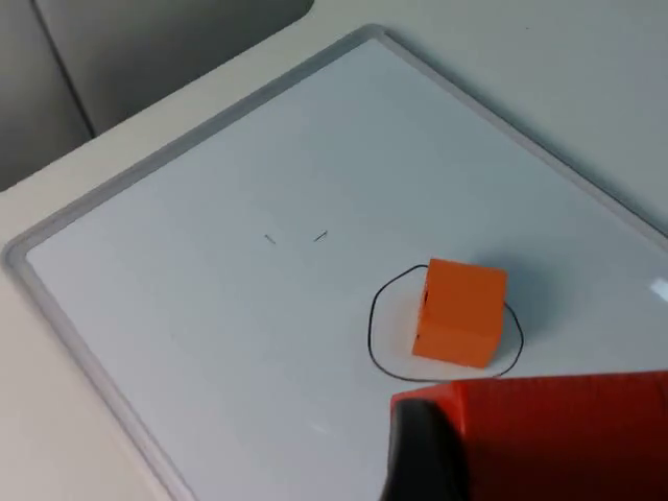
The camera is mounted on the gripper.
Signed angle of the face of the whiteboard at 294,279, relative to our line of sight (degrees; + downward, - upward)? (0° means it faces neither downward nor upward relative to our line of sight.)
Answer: -30
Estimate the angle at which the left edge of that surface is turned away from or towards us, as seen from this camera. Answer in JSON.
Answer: {"direction": "away", "degrees": 5}
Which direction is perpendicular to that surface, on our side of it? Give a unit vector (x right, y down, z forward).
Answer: (-0.02, -0.54, -0.84)
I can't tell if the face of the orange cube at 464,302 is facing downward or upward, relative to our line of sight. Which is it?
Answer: up
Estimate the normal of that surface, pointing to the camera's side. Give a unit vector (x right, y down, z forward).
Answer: (-0.04, -0.51, -0.86)
